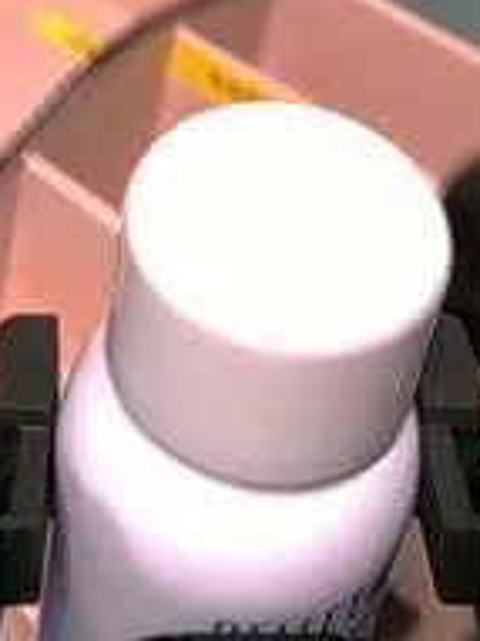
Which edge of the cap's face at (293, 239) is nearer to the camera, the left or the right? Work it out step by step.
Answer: Normal (right, down, forward): [0.11, -0.66, -0.74]
Result: Left.
